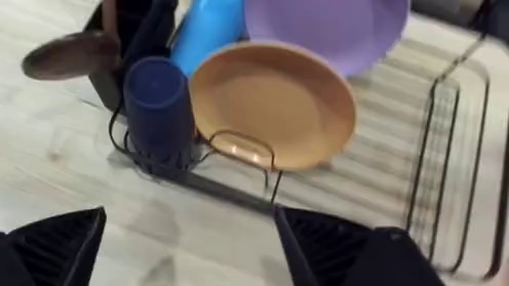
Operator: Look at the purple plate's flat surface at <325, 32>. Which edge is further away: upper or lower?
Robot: lower
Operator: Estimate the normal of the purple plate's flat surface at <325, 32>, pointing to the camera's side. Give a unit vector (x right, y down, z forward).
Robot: [-0.20, 0.65, -0.73]
